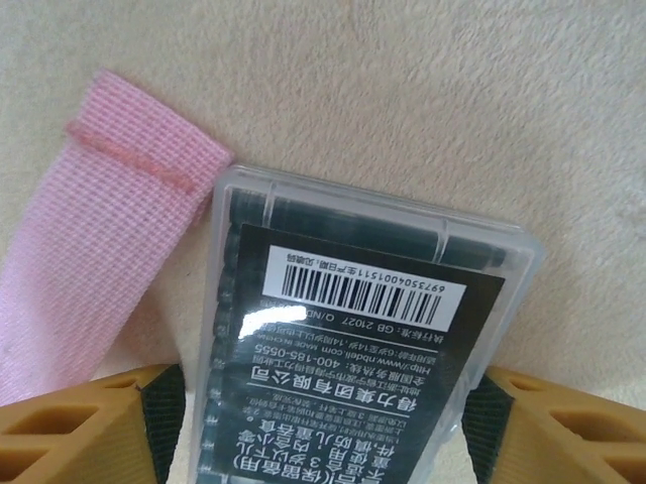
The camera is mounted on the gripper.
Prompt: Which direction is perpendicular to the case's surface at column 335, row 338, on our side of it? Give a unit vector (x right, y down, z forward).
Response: (-0.03, 0.41, -0.91)

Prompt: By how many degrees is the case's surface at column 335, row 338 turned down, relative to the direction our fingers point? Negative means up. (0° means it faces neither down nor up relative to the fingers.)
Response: -3

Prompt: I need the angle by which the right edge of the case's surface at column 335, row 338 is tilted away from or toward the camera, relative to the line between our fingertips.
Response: toward the camera by 1°

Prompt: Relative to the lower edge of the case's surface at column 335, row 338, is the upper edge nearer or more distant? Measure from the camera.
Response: nearer

